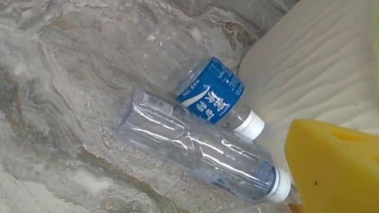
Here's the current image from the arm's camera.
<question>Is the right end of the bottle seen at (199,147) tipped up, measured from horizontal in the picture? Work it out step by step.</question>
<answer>Ends: right (289,192); left (124,109)
Result: Nope</answer>
